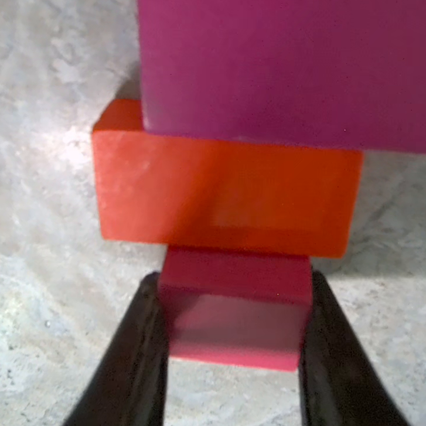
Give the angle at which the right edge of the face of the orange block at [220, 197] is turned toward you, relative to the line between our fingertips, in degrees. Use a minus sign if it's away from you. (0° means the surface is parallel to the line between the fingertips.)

1

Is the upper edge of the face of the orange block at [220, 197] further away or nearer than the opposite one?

Nearer.

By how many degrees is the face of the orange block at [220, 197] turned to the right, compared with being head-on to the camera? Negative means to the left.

-3

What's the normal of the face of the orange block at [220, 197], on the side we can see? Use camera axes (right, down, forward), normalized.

[-0.05, 0.65, -0.76]

